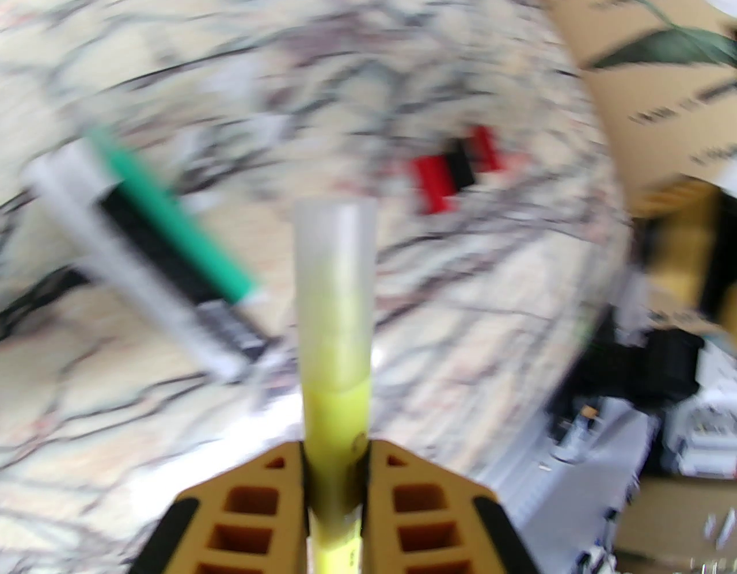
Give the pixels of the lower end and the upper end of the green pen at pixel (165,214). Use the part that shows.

(249,300) and (89,126)

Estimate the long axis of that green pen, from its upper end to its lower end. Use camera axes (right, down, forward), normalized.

(0.62, 0.68, 0.38)

